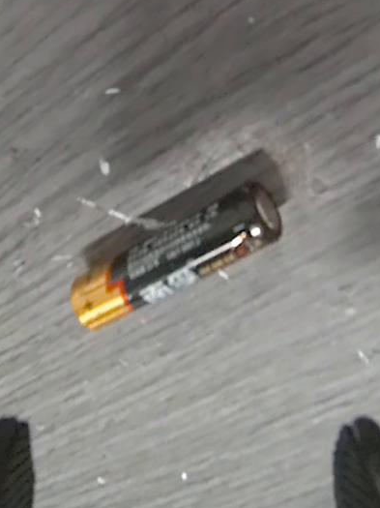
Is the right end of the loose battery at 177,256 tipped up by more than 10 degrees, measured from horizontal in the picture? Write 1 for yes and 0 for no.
1

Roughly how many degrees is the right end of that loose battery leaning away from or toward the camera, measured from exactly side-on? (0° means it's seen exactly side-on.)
33 degrees toward

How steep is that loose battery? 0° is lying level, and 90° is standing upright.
0 degrees

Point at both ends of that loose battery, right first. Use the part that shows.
276,203 and 74,311

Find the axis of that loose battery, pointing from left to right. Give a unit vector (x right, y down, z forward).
[0.78, -0.37, -0.51]

